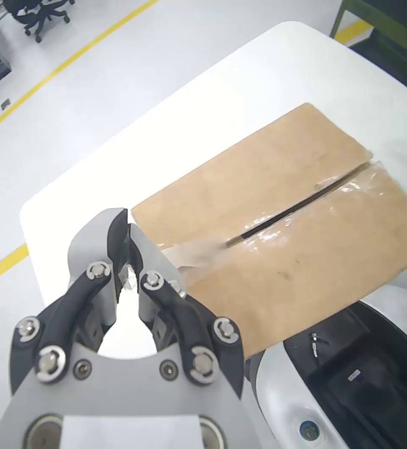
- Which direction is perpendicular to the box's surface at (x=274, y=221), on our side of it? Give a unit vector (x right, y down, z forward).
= [-0.06, -0.26, -0.96]
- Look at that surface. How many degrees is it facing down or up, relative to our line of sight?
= 16 degrees up.
